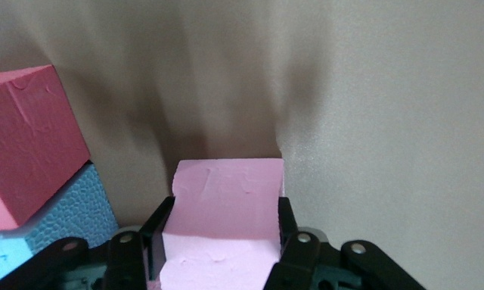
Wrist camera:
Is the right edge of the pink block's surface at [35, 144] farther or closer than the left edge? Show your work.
Normal (right, down, forward): x=0.98, y=-0.10, z=-0.14
Result: farther
